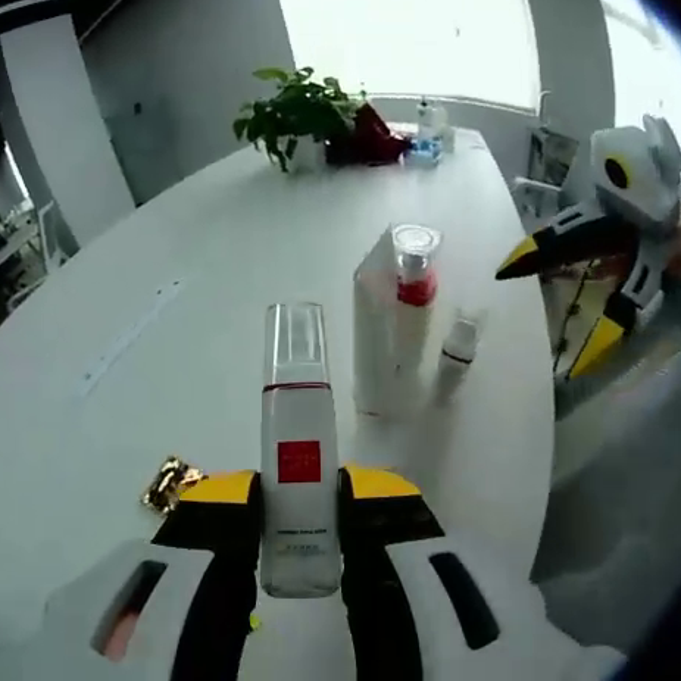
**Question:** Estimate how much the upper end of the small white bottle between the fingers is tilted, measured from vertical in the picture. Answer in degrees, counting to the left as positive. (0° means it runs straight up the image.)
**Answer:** 0

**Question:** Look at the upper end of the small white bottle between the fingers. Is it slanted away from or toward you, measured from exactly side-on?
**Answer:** Away from me

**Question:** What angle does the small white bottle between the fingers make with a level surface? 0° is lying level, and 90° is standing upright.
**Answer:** 13 degrees

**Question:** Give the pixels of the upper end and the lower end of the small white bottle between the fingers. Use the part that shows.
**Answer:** (x=299, y=303) and (x=297, y=597)

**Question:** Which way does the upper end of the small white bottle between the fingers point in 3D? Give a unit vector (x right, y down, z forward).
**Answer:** [-0.08, -0.87, 0.49]

